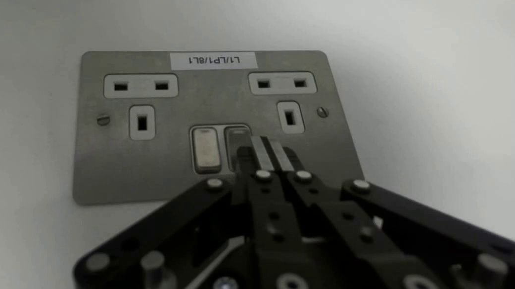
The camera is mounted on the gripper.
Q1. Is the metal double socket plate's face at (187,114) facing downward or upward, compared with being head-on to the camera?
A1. Up

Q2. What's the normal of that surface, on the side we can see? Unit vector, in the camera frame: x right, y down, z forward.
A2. x=0.27, y=-0.36, z=-0.89

